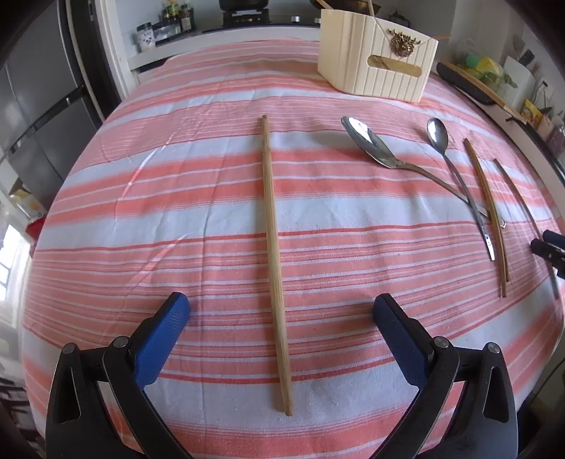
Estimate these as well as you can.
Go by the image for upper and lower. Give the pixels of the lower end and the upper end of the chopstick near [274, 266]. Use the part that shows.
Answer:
[288, 416] and [264, 115]
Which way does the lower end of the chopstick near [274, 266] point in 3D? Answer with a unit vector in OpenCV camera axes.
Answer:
[0.09, 0.84, -0.53]
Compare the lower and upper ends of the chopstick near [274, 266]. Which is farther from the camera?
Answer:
the upper end
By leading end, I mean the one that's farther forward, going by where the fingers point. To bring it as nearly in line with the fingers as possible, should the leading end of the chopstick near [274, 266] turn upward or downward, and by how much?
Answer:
turn it 43 degrees downward
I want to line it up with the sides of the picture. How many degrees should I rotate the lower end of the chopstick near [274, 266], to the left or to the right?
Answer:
turn it 5 degrees to the left
